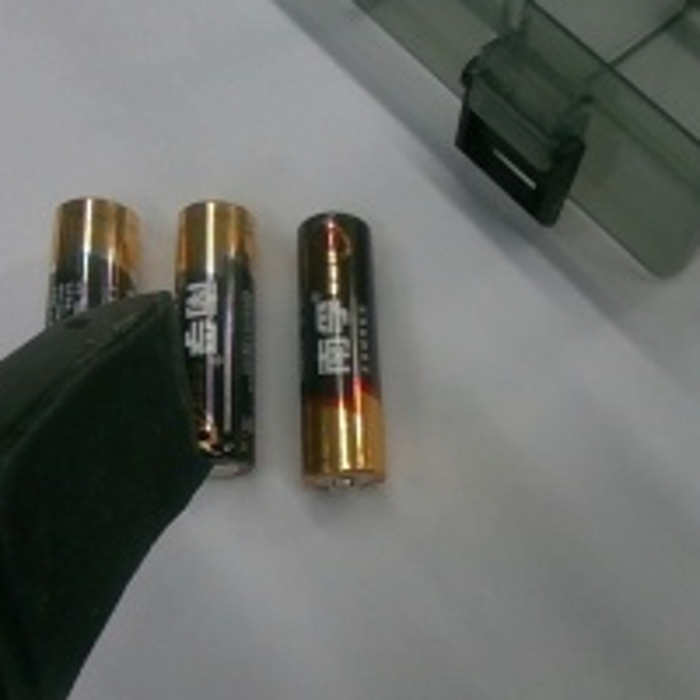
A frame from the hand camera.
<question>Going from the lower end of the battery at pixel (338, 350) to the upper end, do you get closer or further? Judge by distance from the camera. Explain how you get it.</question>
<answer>Ends: upper (331, 214); lower (344, 487)
Axis, lower to upper (right, down, forward): [-0.05, -0.93, 0.36]
Result: further</answer>
